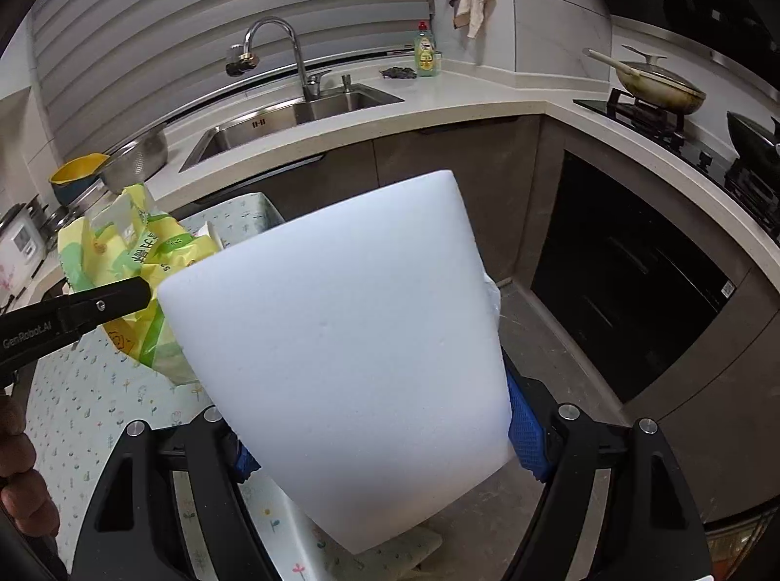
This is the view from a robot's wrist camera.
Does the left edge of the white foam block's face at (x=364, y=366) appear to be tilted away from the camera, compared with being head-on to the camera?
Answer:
No.
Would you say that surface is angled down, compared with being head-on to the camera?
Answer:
Yes.
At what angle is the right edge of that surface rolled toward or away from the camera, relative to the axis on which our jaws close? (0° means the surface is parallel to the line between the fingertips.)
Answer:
Away from the camera by 20 degrees.
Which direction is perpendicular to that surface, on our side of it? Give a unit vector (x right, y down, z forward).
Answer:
x=0.34, y=0.15, z=-0.93
